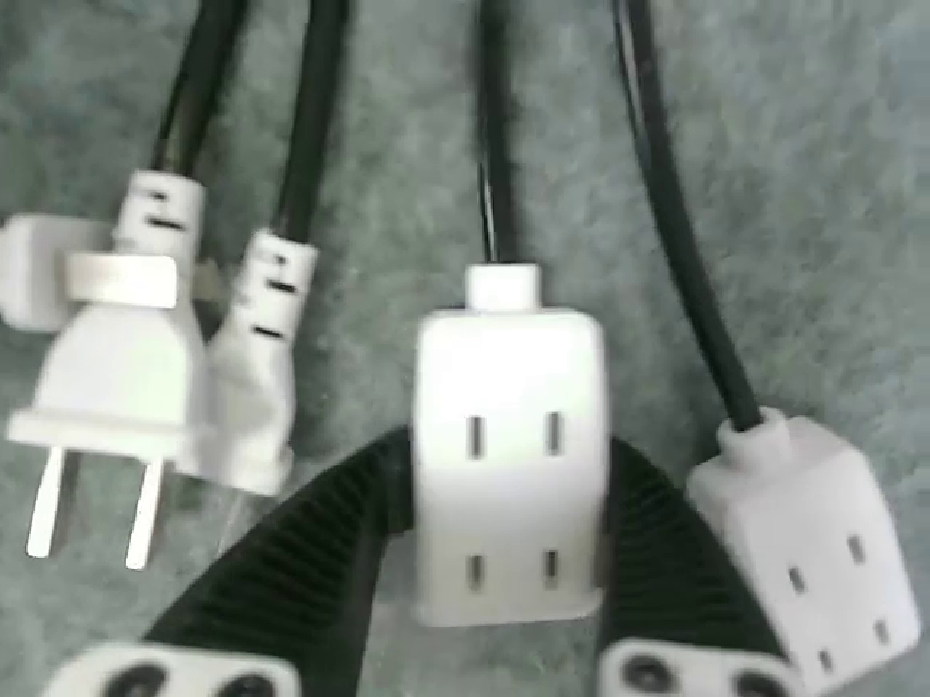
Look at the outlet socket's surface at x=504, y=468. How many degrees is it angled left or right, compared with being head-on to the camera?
7° right.
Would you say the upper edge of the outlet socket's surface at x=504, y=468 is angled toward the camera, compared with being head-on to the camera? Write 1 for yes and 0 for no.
1
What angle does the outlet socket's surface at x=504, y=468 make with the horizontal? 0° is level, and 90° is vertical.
10°.
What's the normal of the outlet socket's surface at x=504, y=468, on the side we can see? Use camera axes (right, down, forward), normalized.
(0.06, 0.14, -0.99)
